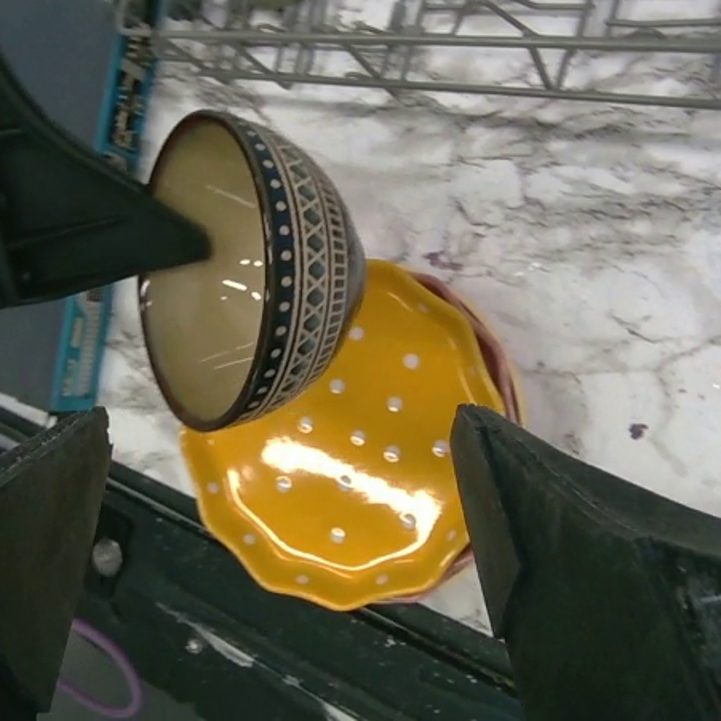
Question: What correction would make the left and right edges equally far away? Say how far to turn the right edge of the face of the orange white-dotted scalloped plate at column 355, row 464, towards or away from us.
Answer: Turn it 22° away from us

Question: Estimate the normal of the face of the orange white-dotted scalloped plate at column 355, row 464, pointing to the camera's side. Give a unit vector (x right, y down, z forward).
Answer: [-0.37, -0.03, -0.93]

